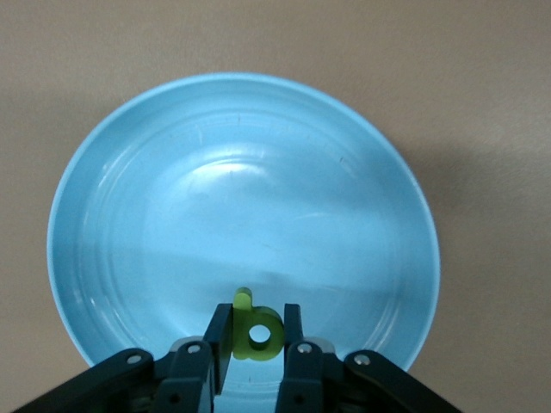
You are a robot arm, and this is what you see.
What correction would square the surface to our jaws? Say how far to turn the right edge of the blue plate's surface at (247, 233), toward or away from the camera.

turn it 4° away from the camera

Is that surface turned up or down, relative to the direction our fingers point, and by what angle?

7° down

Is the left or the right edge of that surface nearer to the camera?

right

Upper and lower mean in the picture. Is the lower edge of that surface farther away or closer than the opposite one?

farther away

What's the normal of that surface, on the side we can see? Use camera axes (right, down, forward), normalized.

[-0.07, 0.20, -0.98]

